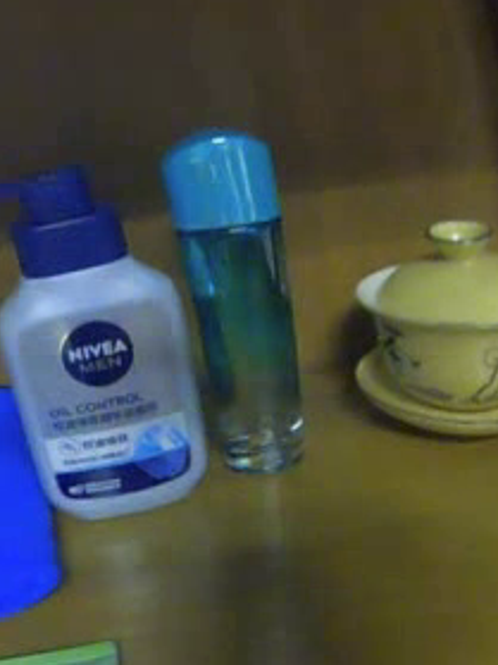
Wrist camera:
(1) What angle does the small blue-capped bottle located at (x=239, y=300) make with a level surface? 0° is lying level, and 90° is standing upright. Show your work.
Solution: Ends: upper (x=205, y=130); lower (x=261, y=473)
Axis, lower to upper (right, down, forward): x=-0.10, y=-0.91, z=-0.41
Up: x=-0.12, y=-0.92, z=-0.39
Result: 88°
